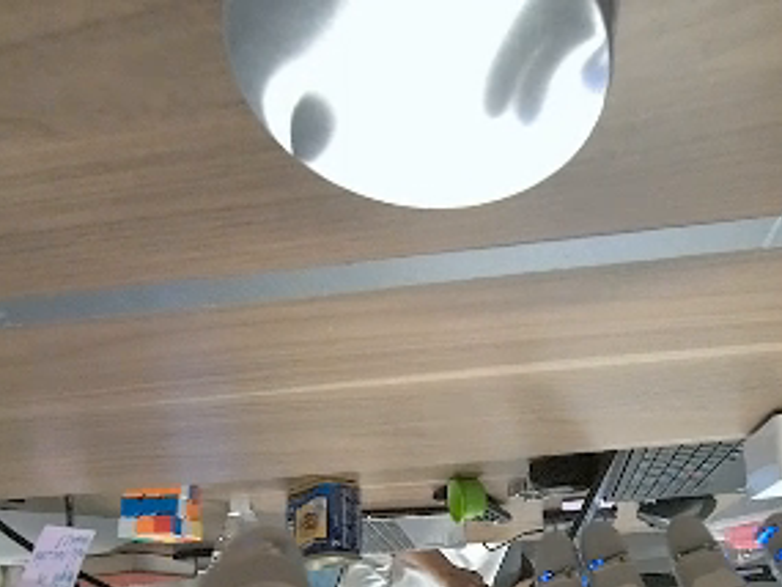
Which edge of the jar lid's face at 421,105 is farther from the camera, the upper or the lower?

the lower edge

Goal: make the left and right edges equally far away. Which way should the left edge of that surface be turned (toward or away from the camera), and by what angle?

turn it 3 deg toward the camera

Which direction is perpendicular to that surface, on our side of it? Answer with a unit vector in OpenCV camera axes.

x=-0.04, y=0.88, z=-0.48

